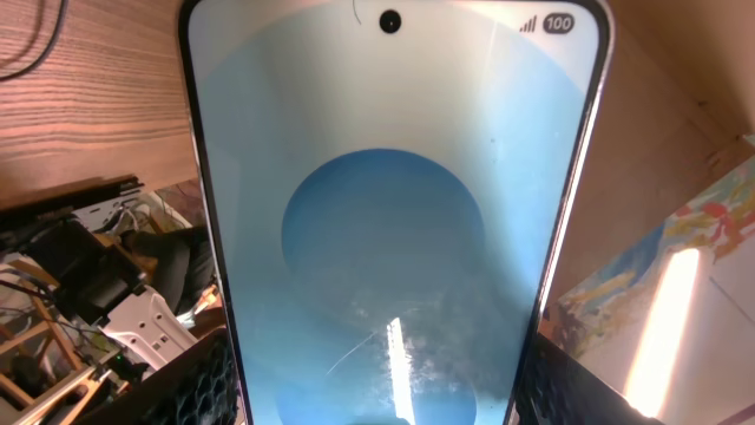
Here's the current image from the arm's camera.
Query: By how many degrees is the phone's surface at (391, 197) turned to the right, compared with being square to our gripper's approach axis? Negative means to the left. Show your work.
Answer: Normal (right, down, forward): [-0.07, 0.38, -0.92]
Fingers: [0.00, -0.44, 0.90]
Result: -4
